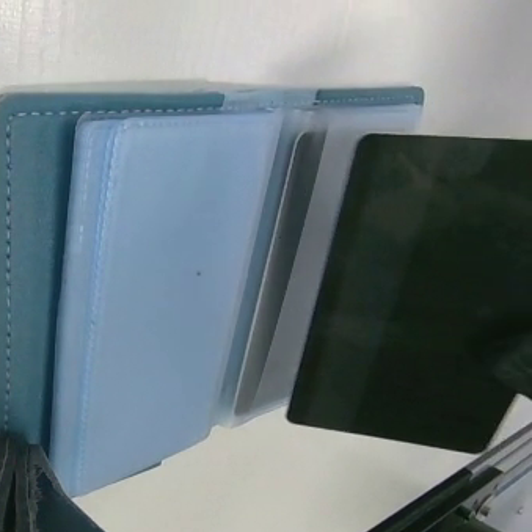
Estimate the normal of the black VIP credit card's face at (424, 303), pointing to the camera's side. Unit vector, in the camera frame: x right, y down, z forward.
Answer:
[-0.25, 0.19, -0.95]
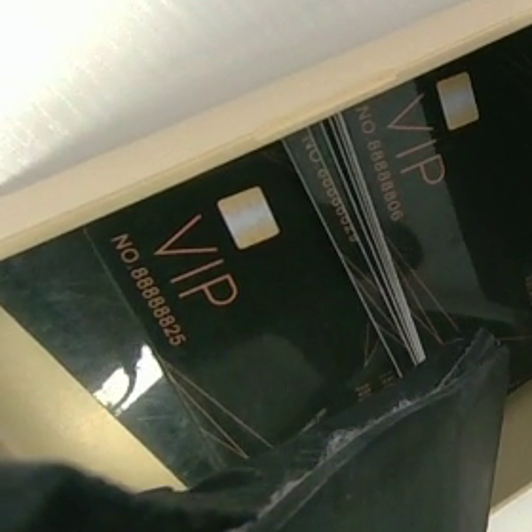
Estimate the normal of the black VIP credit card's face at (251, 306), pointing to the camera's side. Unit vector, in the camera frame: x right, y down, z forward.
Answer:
[0.14, 0.34, -0.93]
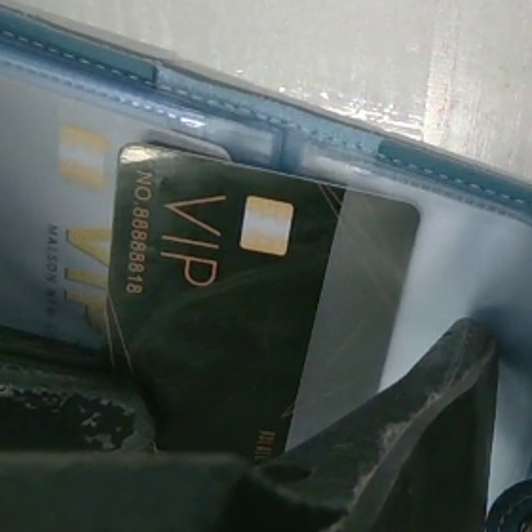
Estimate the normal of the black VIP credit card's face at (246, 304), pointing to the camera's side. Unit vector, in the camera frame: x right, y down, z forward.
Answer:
[-0.20, 0.44, -0.87]
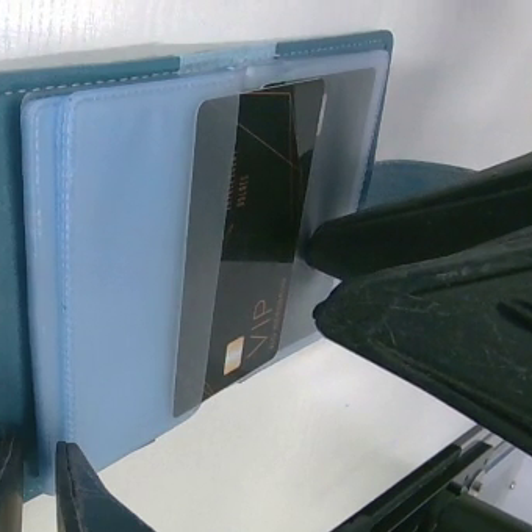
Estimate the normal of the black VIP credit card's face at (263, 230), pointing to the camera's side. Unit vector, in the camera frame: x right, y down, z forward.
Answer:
[0.83, 0.28, -0.49]
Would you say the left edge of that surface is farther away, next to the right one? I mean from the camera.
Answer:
No
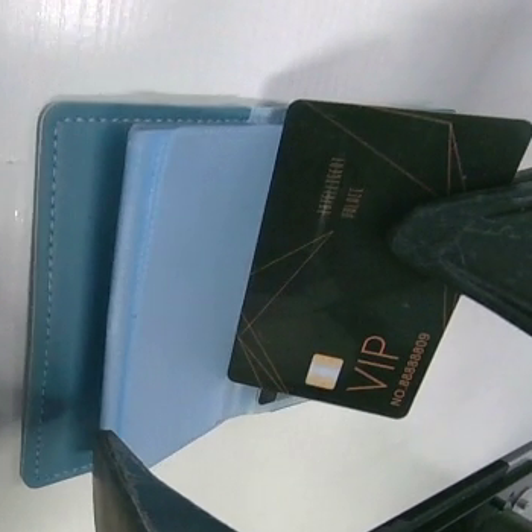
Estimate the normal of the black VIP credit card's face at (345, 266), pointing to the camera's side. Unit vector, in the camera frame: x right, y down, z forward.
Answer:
[-0.08, 0.28, -0.96]
